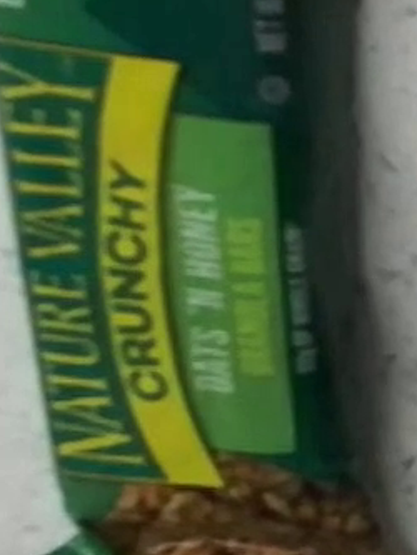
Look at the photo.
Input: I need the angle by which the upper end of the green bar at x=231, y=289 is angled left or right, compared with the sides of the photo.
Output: Left by 5°
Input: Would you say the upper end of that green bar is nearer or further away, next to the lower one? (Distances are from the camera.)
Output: Nearer
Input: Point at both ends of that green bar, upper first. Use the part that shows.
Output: x=214, y=116 and x=247, y=457
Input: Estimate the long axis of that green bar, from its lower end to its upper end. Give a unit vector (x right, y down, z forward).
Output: x=-0.06, y=-0.92, z=-0.38
